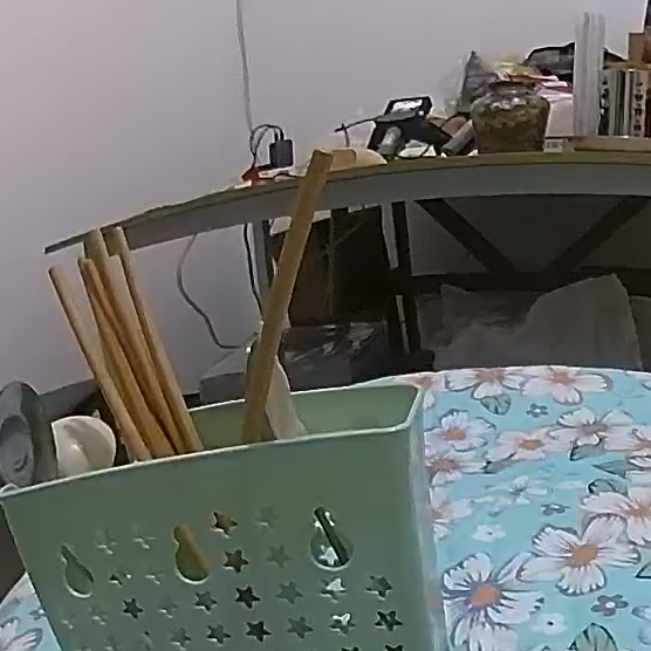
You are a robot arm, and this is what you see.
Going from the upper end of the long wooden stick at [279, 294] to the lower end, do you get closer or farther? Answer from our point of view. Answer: Farther
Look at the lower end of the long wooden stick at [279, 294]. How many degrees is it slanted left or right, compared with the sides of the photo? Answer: 15 degrees left
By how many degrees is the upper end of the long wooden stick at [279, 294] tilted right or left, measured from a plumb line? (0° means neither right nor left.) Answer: 22 degrees right
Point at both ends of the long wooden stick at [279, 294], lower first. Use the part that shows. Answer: [247, 443] and [325, 150]
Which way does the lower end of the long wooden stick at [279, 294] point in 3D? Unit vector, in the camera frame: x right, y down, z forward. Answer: (-0.22, 0.94, 0.26)
